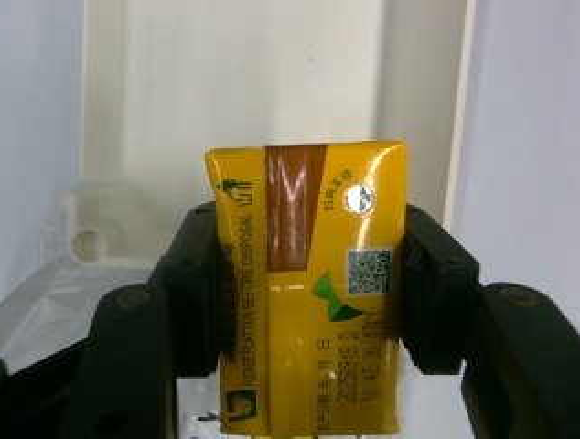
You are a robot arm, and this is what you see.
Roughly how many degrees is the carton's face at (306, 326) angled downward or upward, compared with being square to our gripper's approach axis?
upward by 8 deg

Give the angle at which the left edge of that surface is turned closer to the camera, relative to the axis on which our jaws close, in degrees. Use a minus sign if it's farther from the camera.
2

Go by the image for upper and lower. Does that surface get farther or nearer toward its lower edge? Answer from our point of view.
farther

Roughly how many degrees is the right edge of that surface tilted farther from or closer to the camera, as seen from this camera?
farther from the camera by 6 deg

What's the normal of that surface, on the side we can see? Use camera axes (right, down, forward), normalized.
[0.05, 0.17, -0.98]

